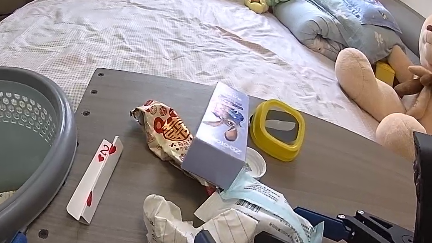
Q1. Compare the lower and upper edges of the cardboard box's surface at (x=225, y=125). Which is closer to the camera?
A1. Lower.

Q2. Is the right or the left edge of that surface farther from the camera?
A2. Right.

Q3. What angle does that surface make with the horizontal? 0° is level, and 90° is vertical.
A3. 10 degrees.

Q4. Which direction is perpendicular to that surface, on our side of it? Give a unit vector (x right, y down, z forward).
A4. x=0.42, y=-0.78, z=-0.46

